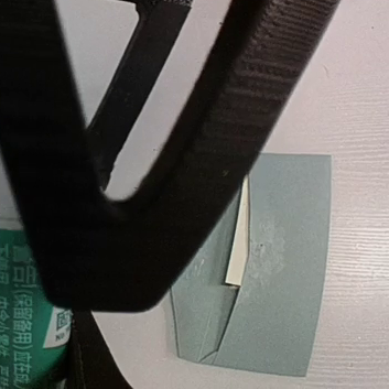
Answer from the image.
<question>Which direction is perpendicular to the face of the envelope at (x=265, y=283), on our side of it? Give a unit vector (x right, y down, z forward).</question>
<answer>[-0.17, -0.27, -0.95]</answer>
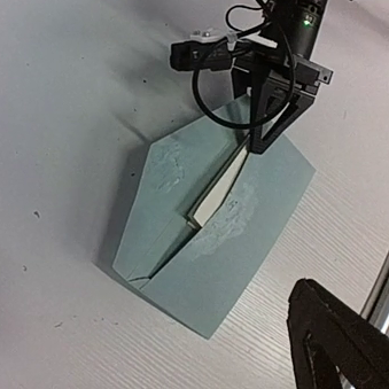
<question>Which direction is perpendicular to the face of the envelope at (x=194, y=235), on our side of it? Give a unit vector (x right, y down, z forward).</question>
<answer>[0.30, -0.19, -0.94]</answer>
